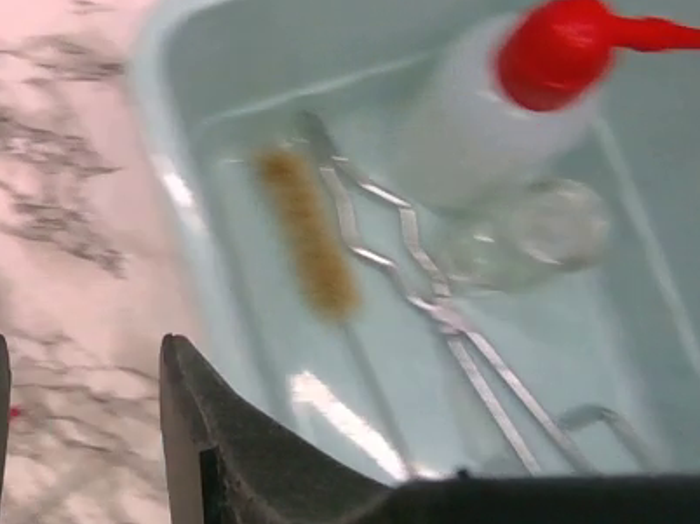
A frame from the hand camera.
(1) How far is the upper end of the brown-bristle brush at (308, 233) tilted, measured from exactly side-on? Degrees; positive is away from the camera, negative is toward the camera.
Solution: 4
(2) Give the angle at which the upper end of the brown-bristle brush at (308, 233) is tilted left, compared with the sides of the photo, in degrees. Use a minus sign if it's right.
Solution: 21
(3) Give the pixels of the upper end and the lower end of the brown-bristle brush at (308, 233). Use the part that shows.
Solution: (276, 147) and (341, 320)
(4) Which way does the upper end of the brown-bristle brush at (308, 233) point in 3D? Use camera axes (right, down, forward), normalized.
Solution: (-0.34, -0.94, 0.02)
